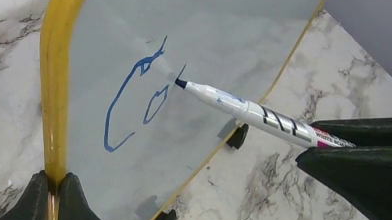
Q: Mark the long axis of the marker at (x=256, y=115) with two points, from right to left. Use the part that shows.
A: (x=350, y=154) and (x=175, y=81)
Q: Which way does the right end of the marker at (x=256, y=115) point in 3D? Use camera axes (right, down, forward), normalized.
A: (0.88, 0.38, 0.29)
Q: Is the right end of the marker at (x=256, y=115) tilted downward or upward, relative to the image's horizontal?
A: downward
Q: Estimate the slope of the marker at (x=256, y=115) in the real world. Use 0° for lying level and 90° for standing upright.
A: 7°
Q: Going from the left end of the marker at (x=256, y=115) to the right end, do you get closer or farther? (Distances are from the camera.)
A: farther
